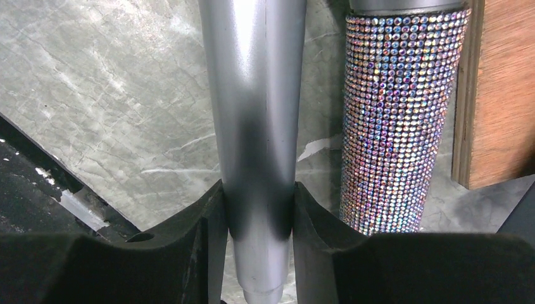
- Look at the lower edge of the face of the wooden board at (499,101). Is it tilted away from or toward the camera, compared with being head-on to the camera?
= away from the camera
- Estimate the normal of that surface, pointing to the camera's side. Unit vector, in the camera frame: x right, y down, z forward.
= x=0.03, y=0.47, z=-0.88
